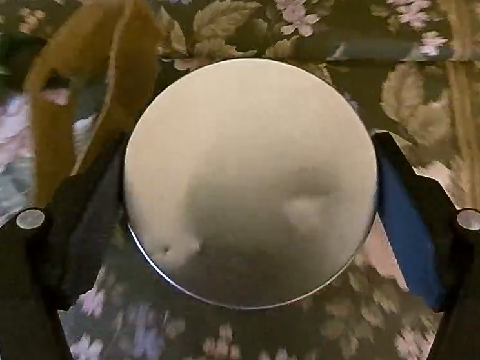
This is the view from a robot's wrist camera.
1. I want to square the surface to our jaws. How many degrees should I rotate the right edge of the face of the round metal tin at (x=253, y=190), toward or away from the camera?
0°
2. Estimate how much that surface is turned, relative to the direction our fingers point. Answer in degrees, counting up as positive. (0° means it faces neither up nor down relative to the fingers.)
42
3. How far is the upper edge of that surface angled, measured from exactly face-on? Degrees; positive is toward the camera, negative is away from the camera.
-6
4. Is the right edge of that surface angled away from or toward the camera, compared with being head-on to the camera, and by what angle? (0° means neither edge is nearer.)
2° away
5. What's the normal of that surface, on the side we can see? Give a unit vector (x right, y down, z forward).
(0.00, -0.12, -0.99)
